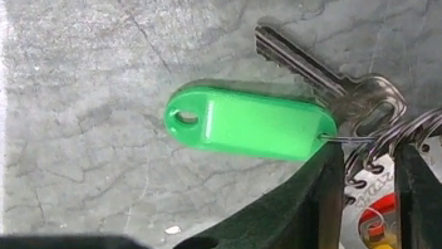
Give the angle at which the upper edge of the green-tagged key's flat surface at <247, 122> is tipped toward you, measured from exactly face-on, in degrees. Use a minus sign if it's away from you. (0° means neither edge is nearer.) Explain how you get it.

Normal (right, down, forward): [-0.09, 0.56, -0.82]
Result: 34

